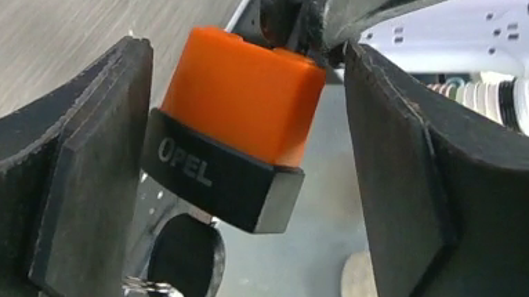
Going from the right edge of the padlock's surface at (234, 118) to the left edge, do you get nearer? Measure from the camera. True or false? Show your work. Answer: Normal (right, down, forward): [-0.31, -0.03, -0.95]
Result: false
